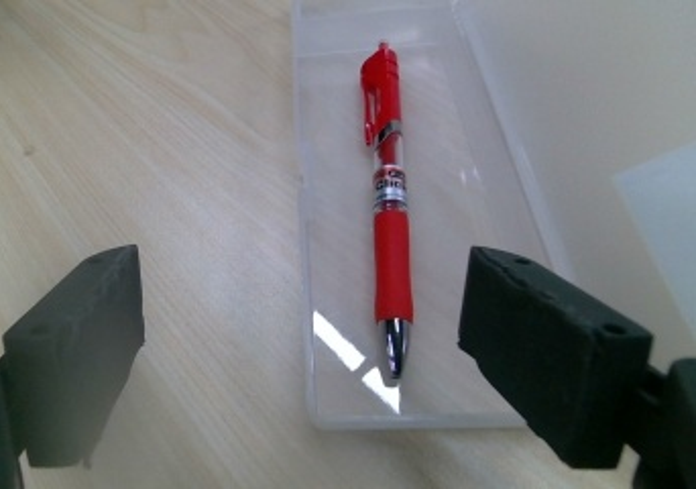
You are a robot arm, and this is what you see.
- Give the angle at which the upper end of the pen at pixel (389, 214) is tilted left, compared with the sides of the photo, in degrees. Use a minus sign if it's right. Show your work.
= Ends: upper (379, 44); lower (398, 377)
Result: 3
